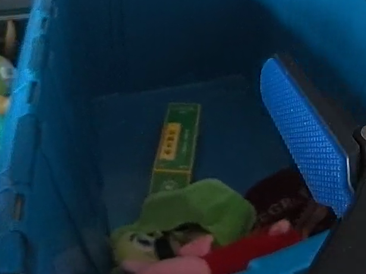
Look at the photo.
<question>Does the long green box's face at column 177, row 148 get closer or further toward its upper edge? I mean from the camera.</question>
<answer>further</answer>
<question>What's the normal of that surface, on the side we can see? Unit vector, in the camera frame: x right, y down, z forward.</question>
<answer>[0.01, -0.69, -0.73]</answer>
